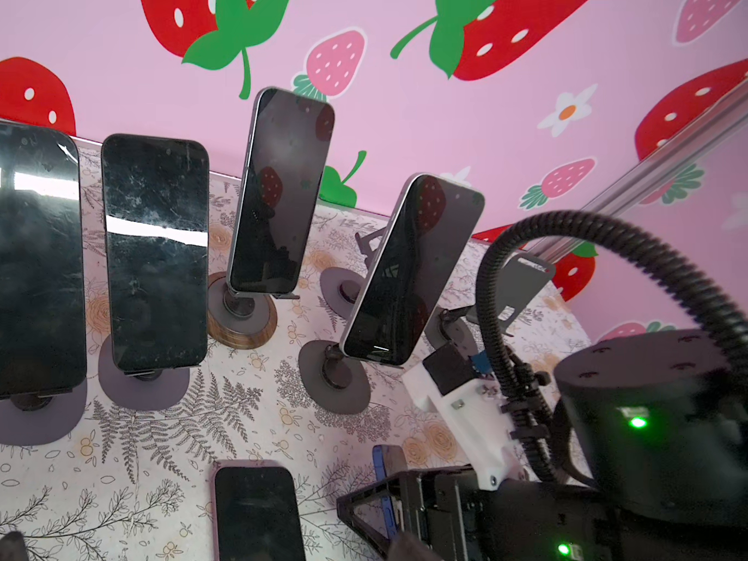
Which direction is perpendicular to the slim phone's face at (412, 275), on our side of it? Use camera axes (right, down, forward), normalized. [0.49, 0.31, -0.81]
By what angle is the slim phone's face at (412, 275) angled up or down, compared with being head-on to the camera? 22° down
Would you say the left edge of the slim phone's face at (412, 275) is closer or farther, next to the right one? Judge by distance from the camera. Closer
